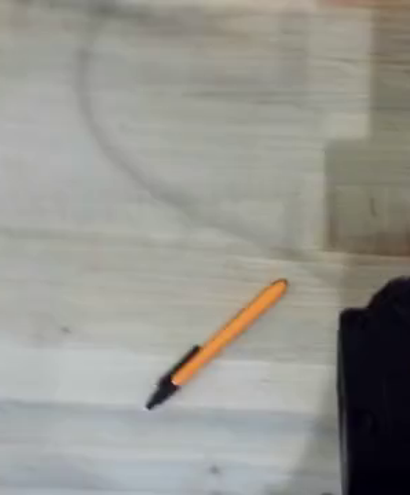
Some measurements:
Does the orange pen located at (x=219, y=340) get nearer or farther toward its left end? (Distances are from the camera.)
Farther.

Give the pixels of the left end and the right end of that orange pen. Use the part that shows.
(x=144, y=405) and (x=286, y=281)

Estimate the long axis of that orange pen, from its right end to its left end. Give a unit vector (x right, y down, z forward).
[-0.65, 0.64, 0.41]

